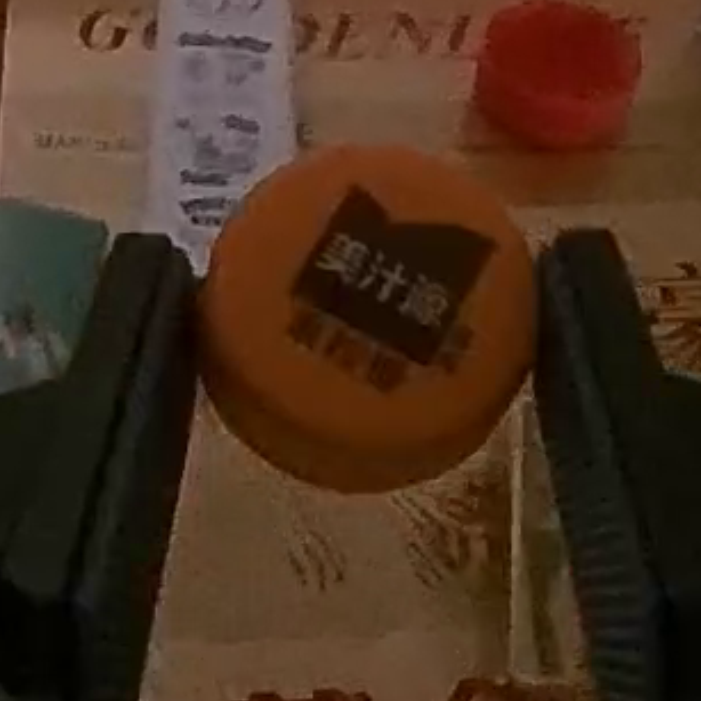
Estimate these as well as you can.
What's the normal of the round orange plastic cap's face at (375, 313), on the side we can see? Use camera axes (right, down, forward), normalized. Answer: [0.11, -0.29, -0.95]
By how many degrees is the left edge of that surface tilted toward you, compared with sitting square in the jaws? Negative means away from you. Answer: 6
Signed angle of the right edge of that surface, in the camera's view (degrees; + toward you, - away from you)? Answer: -8
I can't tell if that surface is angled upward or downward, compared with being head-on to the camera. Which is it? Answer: up
